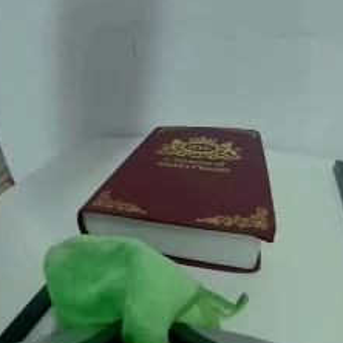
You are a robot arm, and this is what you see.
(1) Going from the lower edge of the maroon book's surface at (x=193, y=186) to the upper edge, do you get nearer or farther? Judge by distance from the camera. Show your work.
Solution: Normal (right, down, forward): [-0.06, -0.88, -0.47]
Result: farther
